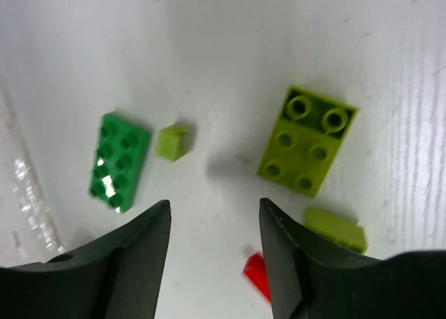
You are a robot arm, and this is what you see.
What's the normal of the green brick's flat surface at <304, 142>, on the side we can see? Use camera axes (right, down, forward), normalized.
[-0.36, 0.27, -0.89]

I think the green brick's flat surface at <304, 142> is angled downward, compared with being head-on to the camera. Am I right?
yes

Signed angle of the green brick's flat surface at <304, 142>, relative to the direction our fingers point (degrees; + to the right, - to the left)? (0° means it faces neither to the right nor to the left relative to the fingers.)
-24

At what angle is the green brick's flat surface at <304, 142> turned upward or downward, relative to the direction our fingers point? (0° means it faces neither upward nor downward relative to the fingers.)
upward by 31 degrees

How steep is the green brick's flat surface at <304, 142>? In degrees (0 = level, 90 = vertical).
2 degrees

